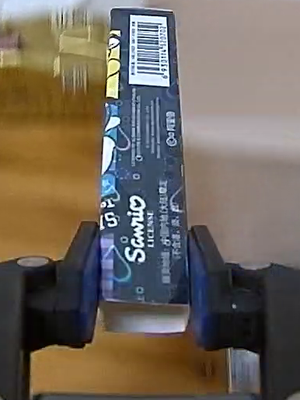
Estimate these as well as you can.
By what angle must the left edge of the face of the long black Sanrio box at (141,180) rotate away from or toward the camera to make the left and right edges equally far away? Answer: turn it away from the camera by 2°
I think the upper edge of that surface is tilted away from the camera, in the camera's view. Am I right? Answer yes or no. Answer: yes
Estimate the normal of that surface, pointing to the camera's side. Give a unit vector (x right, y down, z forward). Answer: (0.04, -0.50, -0.87)
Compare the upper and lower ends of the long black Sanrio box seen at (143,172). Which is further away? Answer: upper
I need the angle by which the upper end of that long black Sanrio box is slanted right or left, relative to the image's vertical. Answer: 0°
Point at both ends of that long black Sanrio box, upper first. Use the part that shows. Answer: (142,8) and (143,335)
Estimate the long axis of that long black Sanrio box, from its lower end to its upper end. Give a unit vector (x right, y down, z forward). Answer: (-0.01, -0.87, 0.50)
